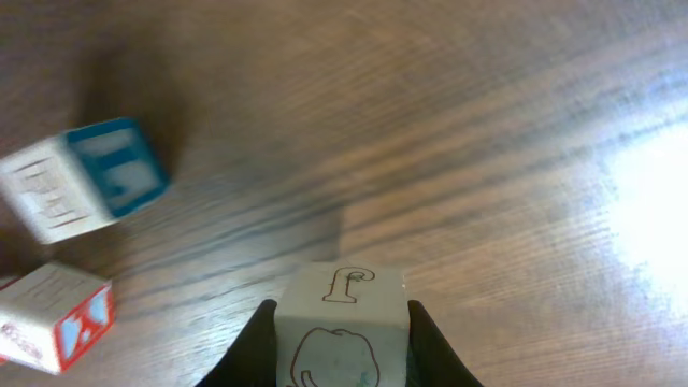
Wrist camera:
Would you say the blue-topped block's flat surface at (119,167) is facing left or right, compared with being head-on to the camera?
Right.
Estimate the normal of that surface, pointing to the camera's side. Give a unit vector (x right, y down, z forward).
(0.92, -0.21, -0.33)
